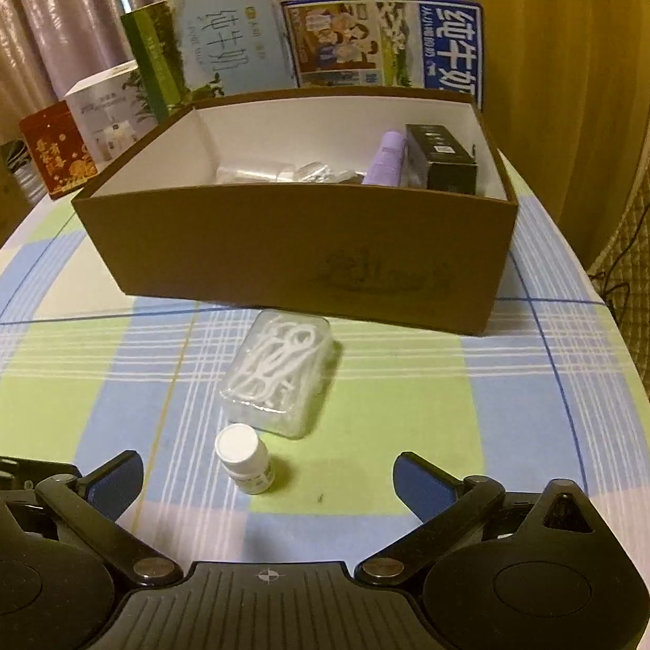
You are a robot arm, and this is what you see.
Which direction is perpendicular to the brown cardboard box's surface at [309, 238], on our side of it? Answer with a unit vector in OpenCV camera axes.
(-0.22, 0.76, -0.61)
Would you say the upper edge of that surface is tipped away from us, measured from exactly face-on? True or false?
false
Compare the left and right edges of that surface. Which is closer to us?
right
